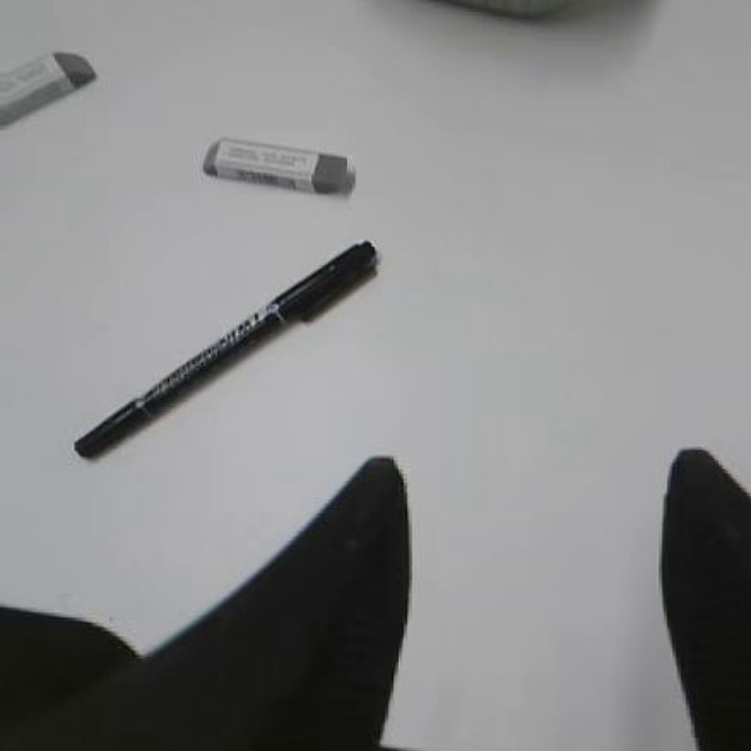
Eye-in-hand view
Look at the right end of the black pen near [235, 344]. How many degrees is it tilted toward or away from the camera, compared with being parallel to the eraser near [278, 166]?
Away by 21°.
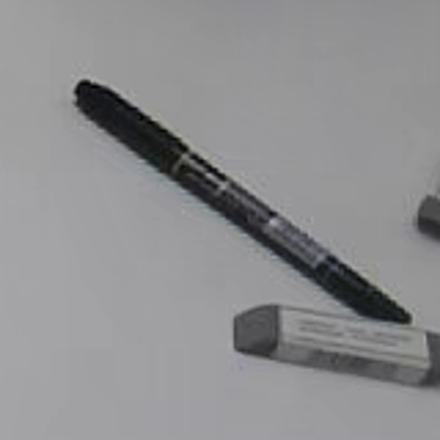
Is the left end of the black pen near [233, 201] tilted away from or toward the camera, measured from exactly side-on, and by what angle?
Away by 16°.
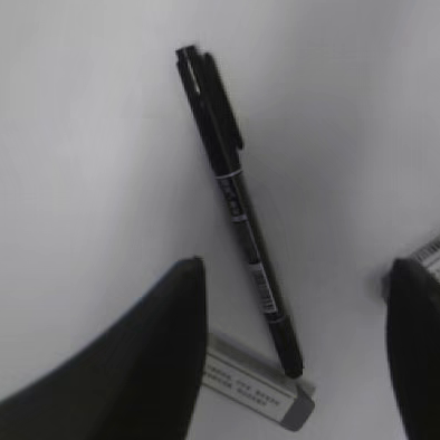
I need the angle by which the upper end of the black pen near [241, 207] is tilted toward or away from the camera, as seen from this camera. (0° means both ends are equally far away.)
Toward by 19°.
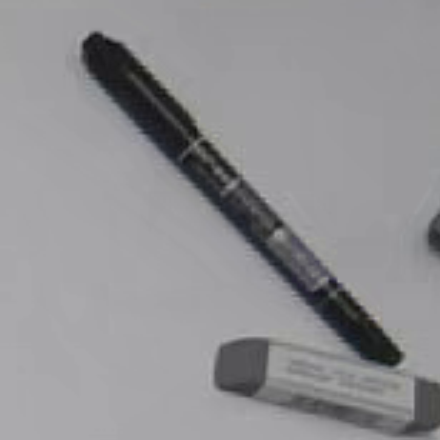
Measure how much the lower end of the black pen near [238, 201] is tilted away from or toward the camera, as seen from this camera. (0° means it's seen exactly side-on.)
Toward by 10°.
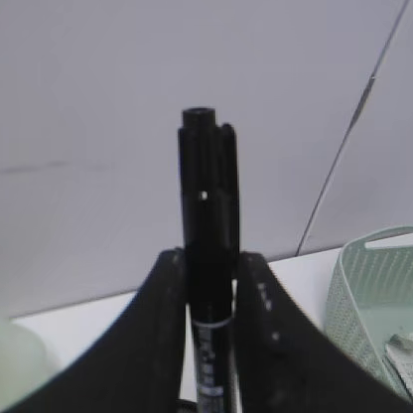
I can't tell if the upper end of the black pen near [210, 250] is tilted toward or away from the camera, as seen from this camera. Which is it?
Toward.
